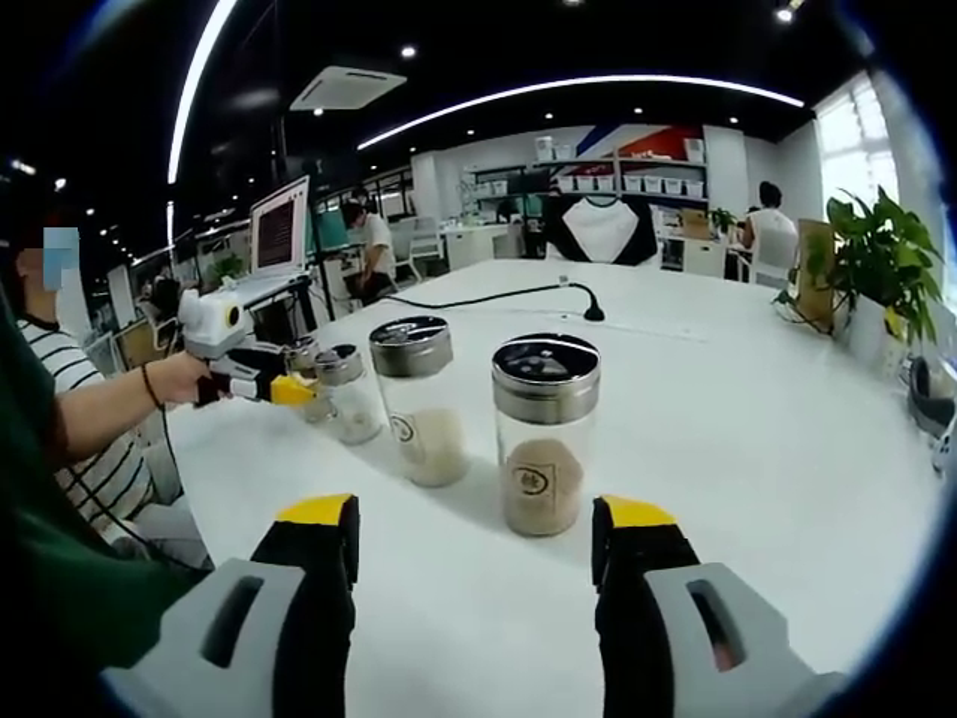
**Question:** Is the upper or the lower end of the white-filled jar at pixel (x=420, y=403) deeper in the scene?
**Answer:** the lower end

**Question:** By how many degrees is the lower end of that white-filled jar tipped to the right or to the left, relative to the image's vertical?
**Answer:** 14° to the right

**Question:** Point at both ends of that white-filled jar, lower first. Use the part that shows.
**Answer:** (x=443, y=486) and (x=401, y=319)

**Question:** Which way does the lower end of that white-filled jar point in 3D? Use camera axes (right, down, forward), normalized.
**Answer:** [0.13, 0.90, 0.41]

